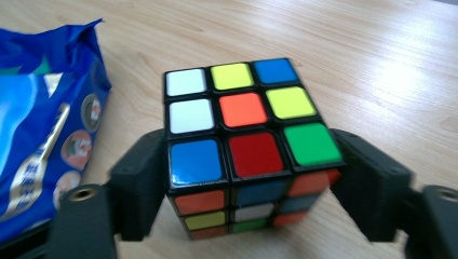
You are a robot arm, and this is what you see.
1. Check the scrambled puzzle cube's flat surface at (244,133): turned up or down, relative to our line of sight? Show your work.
Normal (right, down, forward): [0.02, -0.58, -0.81]
Result: up
